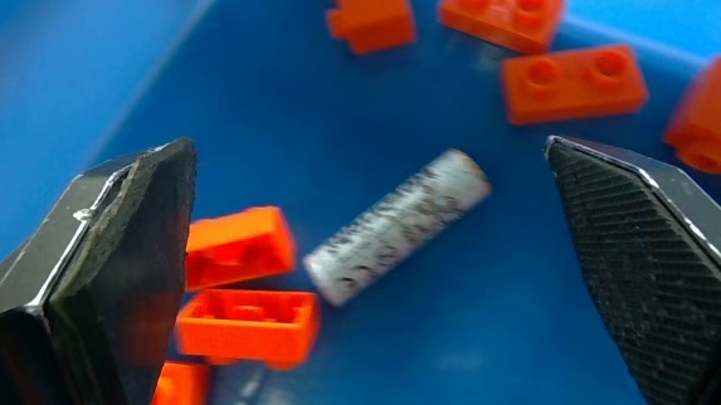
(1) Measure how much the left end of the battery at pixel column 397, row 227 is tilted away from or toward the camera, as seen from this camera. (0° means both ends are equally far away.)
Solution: 1° away from the camera
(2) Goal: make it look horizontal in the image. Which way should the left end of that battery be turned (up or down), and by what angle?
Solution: turn it 38° up
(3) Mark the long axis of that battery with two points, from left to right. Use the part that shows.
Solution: column 317, row 289 and column 476, row 165
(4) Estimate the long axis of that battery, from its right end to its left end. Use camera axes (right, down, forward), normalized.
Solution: [-0.79, 0.61, 0.04]
